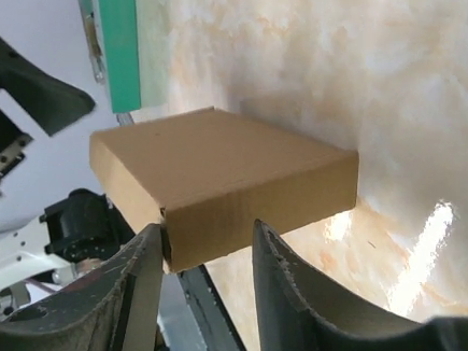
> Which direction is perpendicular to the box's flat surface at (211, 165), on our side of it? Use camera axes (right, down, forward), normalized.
x=-0.08, y=-0.92, z=-0.37
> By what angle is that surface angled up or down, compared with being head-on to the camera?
Up by 70 degrees.
